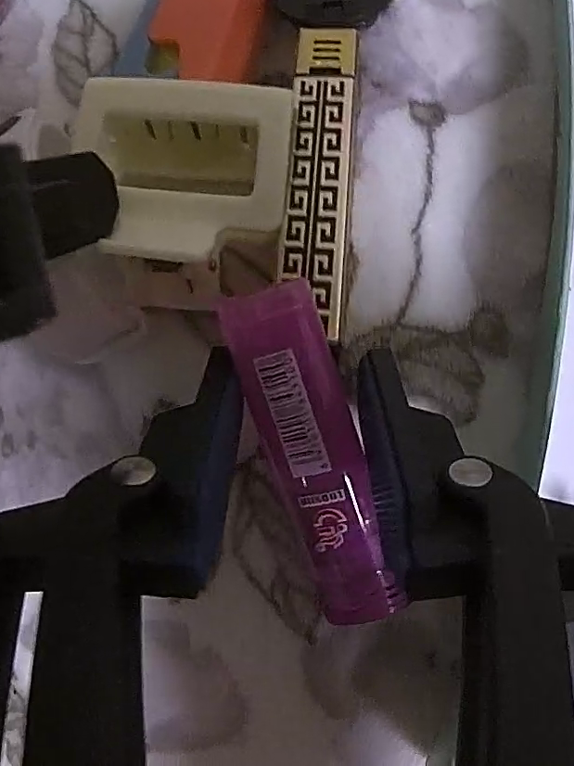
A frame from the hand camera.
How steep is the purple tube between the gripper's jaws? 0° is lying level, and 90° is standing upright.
13°

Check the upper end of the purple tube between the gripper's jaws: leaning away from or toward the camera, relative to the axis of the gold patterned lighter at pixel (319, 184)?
Toward

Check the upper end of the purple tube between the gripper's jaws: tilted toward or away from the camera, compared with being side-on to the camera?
Toward

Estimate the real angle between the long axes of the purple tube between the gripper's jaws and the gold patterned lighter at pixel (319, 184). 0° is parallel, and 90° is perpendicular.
21°

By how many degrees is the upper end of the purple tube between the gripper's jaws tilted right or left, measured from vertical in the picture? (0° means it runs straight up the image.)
19° left

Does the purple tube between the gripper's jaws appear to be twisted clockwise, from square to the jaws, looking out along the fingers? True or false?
False

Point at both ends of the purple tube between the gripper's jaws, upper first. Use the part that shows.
(259, 288) and (371, 621)

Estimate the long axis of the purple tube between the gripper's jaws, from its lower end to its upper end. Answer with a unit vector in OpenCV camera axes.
[-0.30, -0.94, -0.13]

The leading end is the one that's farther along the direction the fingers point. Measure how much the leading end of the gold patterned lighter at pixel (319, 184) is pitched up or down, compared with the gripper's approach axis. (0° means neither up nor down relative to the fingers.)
57° up

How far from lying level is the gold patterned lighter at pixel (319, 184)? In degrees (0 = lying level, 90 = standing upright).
1°

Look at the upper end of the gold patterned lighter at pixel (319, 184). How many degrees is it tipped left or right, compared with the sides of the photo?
1° right

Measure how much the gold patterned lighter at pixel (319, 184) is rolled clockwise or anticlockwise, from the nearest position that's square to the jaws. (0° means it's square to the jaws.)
2° clockwise

